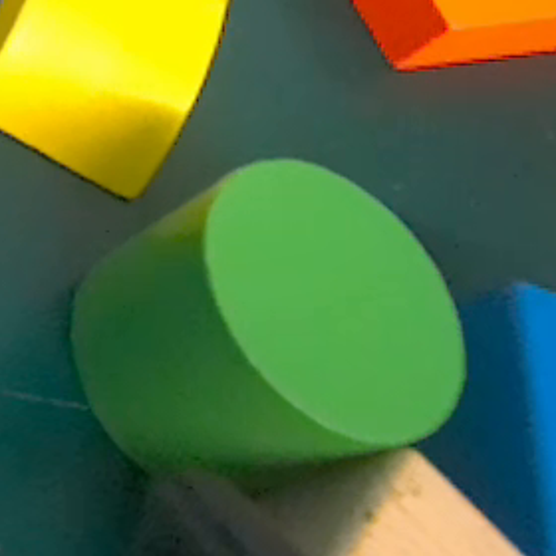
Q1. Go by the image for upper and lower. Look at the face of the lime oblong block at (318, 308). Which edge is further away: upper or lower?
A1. upper

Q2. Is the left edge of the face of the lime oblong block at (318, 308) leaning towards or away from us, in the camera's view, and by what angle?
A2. 37 deg towards

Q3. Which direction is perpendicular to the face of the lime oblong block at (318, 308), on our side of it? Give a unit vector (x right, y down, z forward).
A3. [0.55, -0.33, -0.77]

